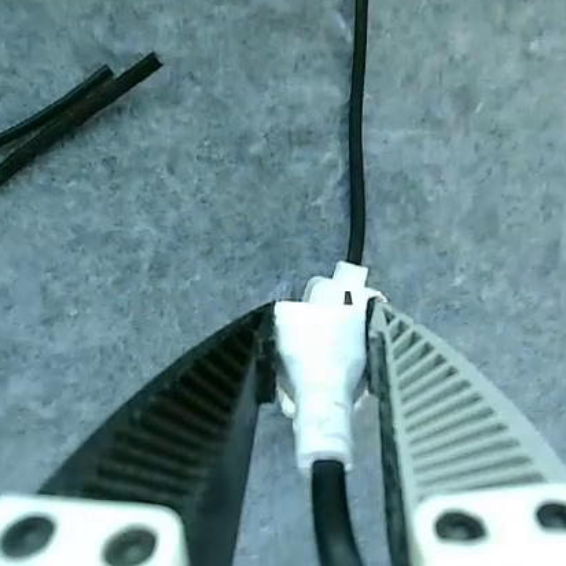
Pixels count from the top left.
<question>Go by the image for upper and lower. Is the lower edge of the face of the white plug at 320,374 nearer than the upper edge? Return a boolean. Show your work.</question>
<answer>Normal (right, down, forward): (-0.01, -0.67, -0.74)
Result: true</answer>
